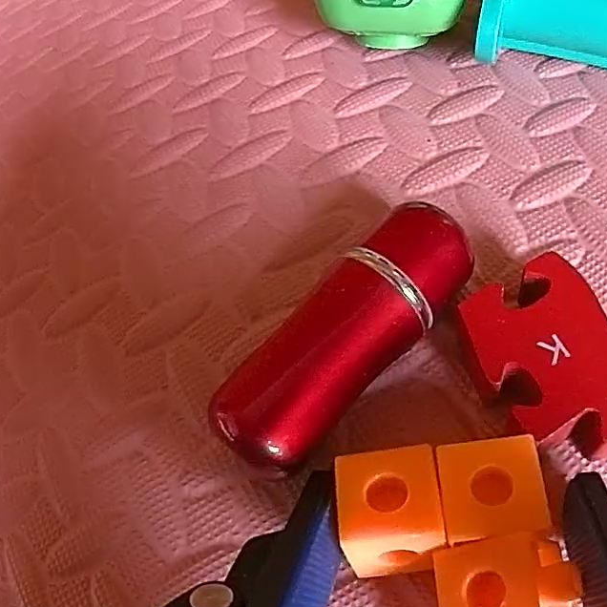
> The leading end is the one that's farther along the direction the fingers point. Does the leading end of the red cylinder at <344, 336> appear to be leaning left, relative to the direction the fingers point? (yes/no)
No
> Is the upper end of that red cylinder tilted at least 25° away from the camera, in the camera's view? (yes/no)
No
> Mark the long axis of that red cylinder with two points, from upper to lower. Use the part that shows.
<455, 221> and <236, 453>
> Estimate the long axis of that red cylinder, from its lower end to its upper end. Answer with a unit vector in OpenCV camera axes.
x=0.69, y=-0.69, z=0.23
